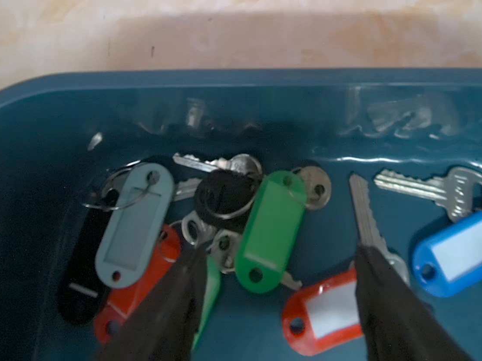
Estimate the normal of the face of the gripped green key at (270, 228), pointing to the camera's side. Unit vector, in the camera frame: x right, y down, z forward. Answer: (-0.06, 0.01, -1.00)
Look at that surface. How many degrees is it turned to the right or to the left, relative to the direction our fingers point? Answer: right by 4°
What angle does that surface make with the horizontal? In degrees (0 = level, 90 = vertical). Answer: 6°
